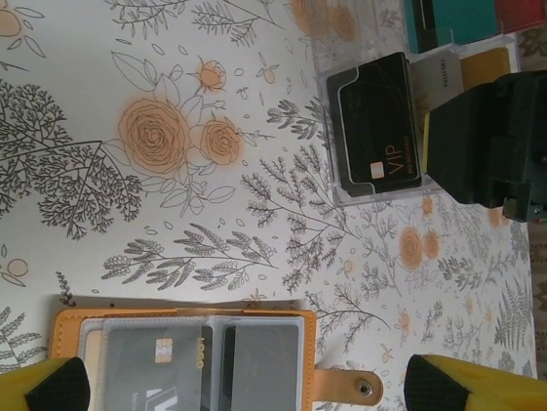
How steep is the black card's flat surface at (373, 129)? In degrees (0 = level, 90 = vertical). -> 75°.
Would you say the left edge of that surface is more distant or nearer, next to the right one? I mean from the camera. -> More distant.
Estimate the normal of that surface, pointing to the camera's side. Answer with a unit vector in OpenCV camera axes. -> [-0.52, 0.04, -0.85]
